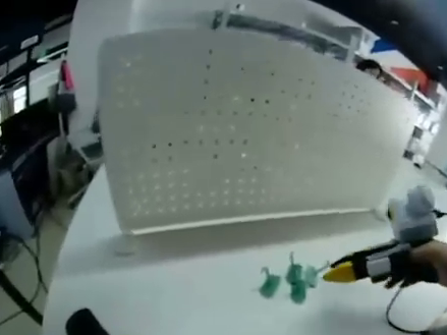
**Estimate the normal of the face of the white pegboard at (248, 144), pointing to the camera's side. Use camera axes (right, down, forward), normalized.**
[0.22, 0.41, -0.88]

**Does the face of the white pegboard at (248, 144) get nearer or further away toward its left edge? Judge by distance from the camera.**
nearer

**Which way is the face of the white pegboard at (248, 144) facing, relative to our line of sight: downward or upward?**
downward

